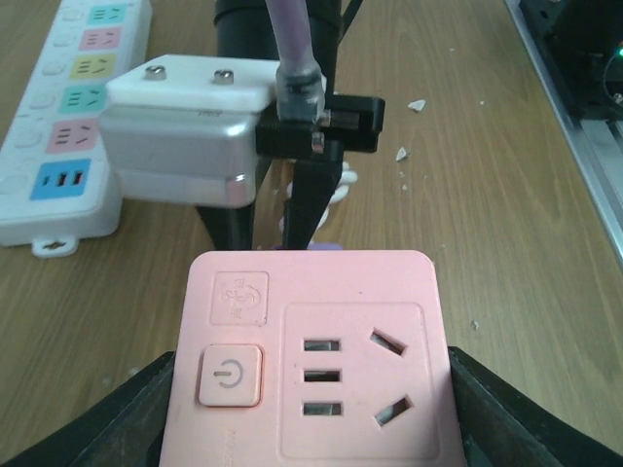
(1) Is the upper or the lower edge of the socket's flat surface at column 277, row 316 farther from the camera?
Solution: The upper edge.
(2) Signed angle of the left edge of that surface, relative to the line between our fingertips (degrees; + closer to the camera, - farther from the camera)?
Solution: 0
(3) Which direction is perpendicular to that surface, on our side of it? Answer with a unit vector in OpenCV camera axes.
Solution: [-0.01, -0.47, -0.88]
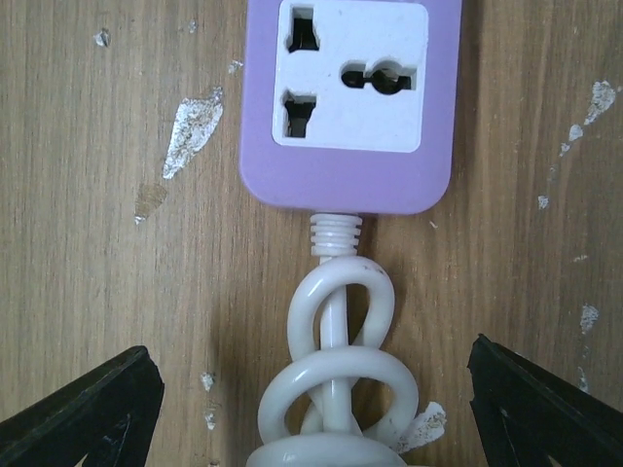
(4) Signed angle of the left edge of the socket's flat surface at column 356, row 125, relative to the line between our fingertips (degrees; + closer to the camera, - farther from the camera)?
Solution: -1
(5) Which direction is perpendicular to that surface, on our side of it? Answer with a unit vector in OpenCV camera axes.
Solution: [-0.03, 0.03, -1.00]
